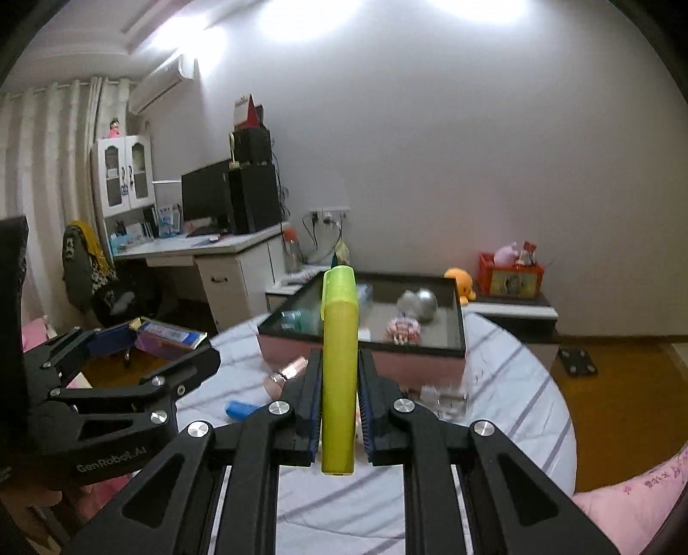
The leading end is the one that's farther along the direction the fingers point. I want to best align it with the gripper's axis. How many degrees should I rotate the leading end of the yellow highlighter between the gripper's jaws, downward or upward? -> Turn it down by 46°
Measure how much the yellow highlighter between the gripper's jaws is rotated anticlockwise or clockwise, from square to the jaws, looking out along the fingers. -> Clockwise by 1°
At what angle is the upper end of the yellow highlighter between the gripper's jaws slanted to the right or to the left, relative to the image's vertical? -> Right by 1°
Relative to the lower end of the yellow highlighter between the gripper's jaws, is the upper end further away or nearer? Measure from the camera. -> Further away
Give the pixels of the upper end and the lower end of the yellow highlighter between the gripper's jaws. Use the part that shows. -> <341, 265> and <338, 474>
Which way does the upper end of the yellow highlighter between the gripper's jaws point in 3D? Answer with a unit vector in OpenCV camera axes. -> (0.01, -0.84, 0.54)
